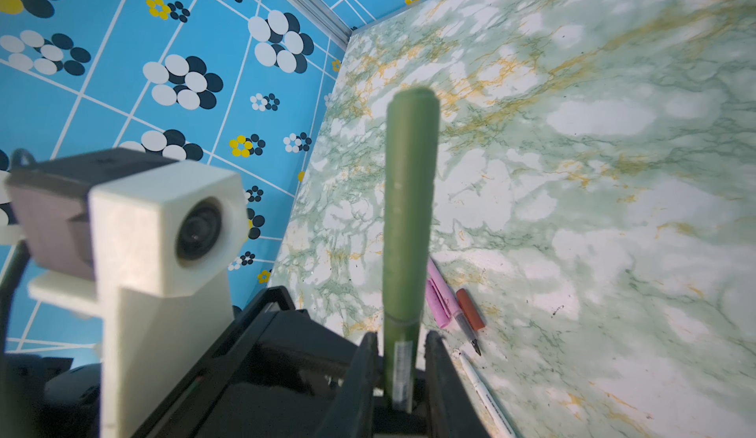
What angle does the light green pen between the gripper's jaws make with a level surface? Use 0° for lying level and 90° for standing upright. 29 deg
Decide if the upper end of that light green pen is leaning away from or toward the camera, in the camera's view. Toward
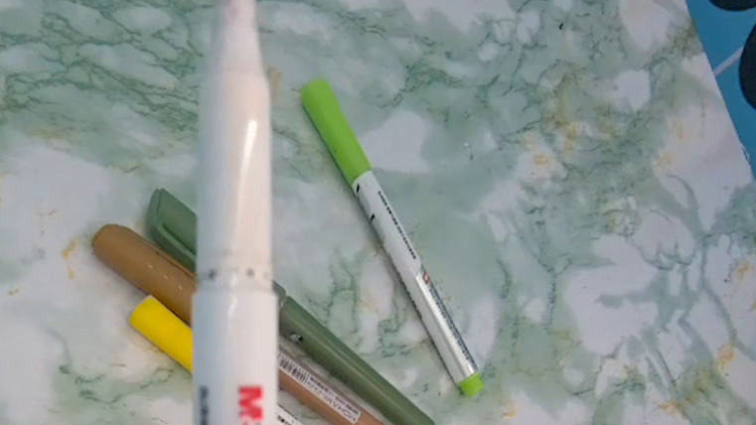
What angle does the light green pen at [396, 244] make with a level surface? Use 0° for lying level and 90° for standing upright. 0 deg
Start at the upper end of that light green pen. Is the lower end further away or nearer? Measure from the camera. Nearer
